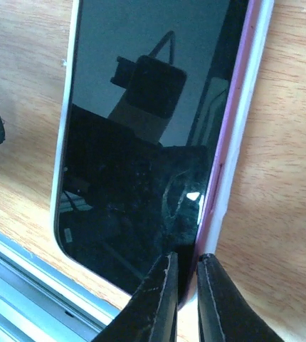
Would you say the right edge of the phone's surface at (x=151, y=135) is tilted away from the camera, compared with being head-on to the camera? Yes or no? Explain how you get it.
Normal (right, down, forward): [-0.49, 0.11, -0.87]
Result: no
